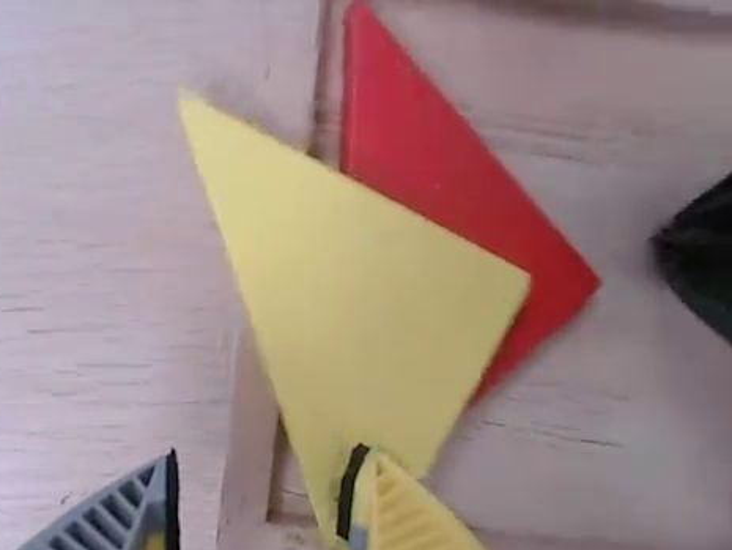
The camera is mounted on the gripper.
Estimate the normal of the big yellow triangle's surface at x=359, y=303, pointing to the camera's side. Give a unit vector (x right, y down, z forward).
x=0.23, y=0.00, z=-0.97
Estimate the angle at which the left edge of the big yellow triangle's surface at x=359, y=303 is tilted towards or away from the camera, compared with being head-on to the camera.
Towards by 13 deg.
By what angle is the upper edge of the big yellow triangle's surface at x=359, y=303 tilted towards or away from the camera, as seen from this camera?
Towards by 2 deg.
